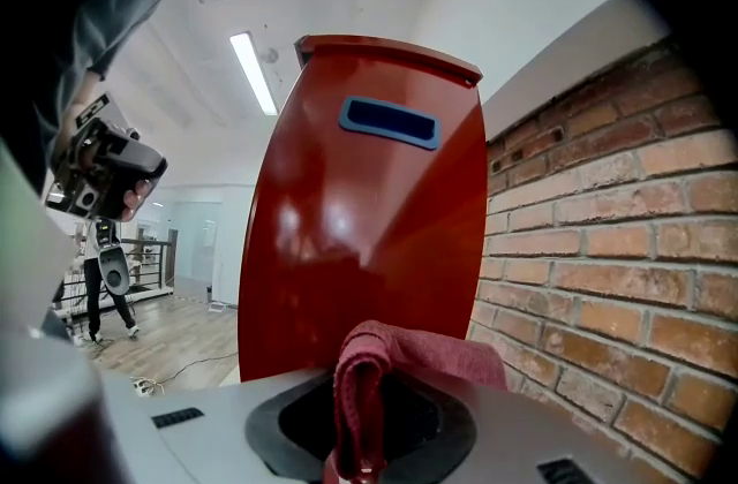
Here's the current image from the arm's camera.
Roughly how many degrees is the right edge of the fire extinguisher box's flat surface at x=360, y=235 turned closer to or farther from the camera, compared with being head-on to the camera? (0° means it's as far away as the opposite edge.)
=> 4 degrees farther from the camera.
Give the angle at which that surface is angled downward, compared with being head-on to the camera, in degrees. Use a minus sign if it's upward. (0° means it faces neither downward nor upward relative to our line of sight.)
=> -7
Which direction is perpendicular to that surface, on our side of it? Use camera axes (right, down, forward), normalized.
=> [0.11, -0.08, -0.99]
